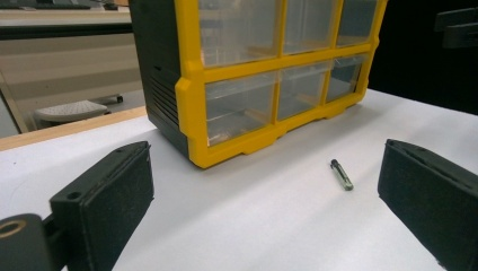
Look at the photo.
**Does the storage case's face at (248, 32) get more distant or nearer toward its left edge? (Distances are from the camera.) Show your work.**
Normal (right, down, forward): [0.63, 0.39, -0.67]
Result: nearer

